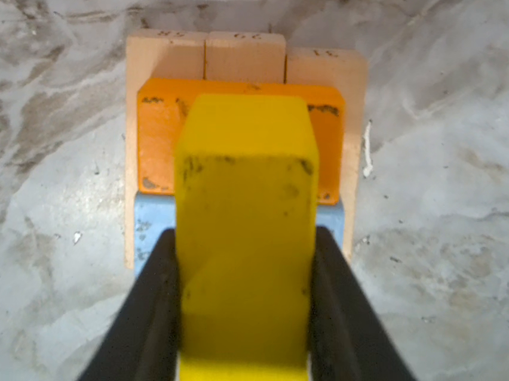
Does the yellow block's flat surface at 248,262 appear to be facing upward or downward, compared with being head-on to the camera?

downward

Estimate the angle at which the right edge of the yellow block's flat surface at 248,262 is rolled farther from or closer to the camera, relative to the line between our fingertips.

1 degree closer to the camera

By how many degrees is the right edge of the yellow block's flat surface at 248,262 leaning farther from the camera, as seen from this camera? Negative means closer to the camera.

0

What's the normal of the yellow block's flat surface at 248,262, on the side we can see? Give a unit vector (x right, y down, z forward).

[0.01, 0.49, -0.87]

